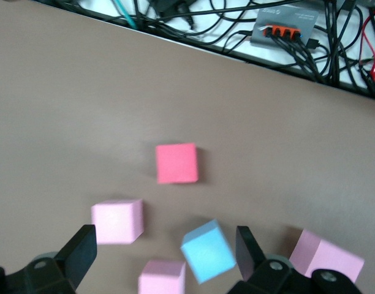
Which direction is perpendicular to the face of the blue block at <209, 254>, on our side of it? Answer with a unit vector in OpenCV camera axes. [-0.09, -0.08, -0.99]
